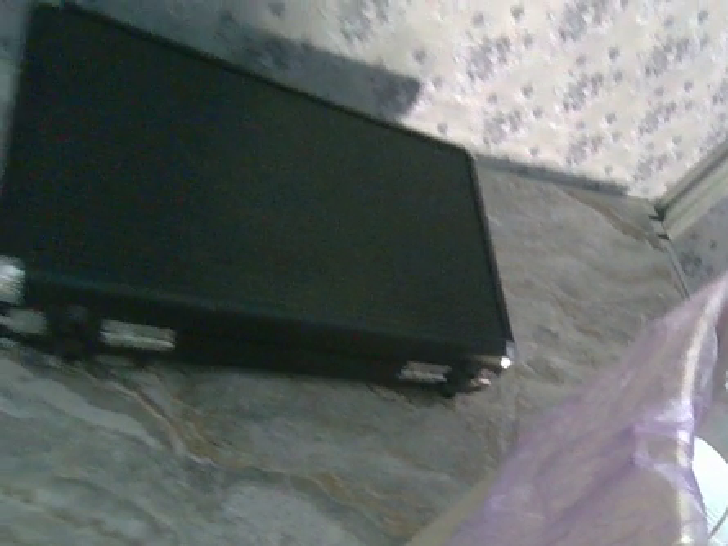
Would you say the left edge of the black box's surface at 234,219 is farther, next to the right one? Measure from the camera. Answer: No
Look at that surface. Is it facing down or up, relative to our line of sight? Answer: Up
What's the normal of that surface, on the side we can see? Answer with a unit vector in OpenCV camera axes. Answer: [0.39, -0.56, -0.73]
